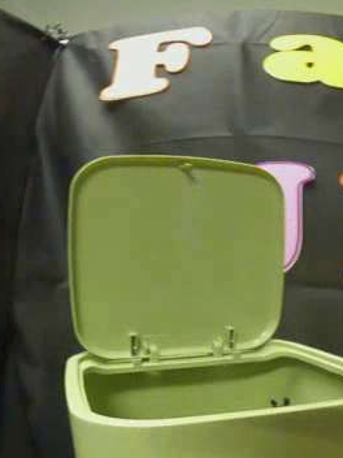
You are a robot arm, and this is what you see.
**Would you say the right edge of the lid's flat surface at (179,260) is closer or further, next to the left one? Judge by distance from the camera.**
Further

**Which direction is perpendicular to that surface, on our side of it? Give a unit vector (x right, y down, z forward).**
[0.22, -0.11, -0.97]

